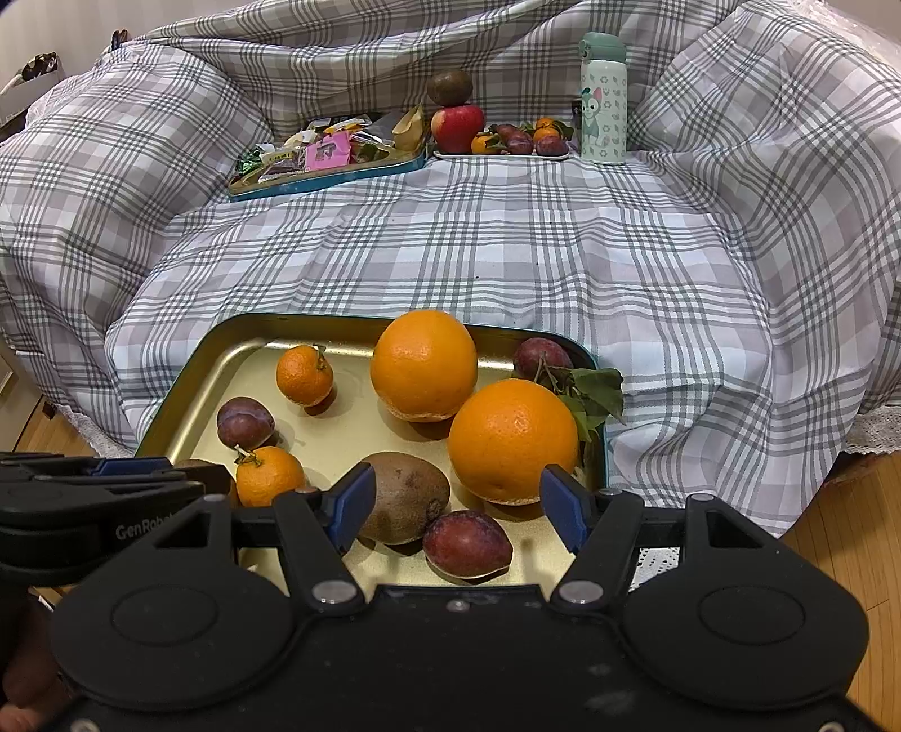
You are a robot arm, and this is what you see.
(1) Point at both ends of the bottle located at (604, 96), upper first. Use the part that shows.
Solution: (600, 30) and (605, 162)
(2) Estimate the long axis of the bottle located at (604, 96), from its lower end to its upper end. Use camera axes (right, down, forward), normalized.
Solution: (-0.10, -0.81, -0.58)
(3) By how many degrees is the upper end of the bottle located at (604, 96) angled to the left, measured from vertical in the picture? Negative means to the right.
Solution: 2
